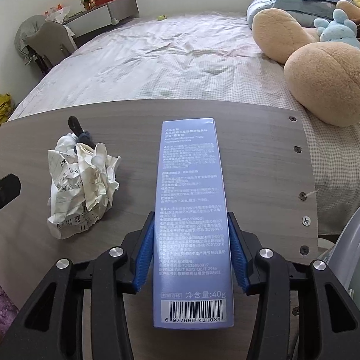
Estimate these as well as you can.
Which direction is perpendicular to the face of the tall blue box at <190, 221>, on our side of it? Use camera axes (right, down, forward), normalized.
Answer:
[-0.14, -0.50, -0.85]
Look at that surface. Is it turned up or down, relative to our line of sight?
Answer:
Up.
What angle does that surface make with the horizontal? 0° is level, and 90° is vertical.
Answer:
2 deg.
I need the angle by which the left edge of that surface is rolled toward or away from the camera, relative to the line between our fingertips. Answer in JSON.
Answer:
{"direction": "away", "degrees": 5}
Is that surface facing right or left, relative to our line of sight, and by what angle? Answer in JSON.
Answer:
{"direction": "left", "degrees": 5}
